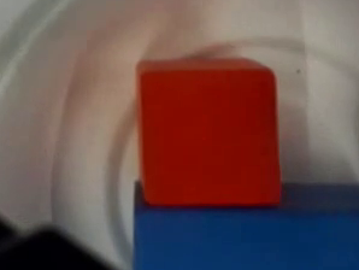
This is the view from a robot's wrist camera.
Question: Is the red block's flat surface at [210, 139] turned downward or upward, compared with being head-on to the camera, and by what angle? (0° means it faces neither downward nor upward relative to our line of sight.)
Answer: 8 degrees downward

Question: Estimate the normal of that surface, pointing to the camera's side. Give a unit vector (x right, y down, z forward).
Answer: (-0.01, 0.13, -0.99)

